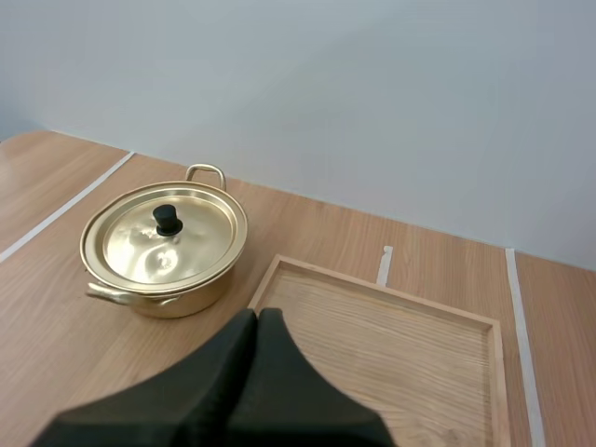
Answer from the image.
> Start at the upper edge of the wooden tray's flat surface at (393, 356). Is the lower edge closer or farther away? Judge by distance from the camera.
Closer.
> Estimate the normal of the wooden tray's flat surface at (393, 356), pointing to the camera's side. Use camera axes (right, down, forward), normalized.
x=0.06, y=-0.73, z=-0.69
